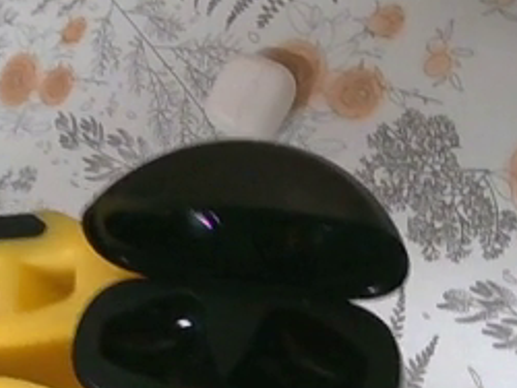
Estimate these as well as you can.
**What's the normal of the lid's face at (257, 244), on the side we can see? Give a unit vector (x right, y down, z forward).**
(-0.17, 0.71, -0.68)

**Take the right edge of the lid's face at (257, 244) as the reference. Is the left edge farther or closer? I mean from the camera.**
farther

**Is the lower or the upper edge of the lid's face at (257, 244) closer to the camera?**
upper

